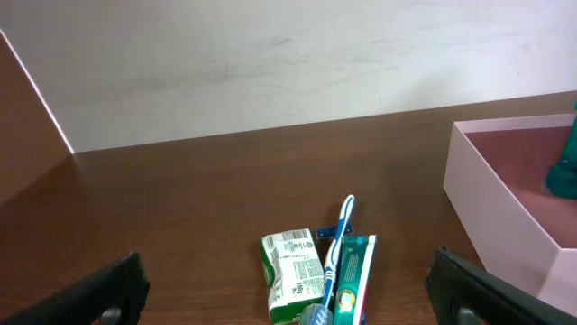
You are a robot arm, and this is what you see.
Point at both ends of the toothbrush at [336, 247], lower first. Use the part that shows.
[322, 305] and [349, 194]

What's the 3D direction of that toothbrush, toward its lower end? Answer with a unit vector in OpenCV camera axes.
(-0.31, 0.49, -0.82)

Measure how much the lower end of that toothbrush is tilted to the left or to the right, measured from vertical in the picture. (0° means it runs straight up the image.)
14 degrees left

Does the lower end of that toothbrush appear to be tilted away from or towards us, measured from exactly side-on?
towards

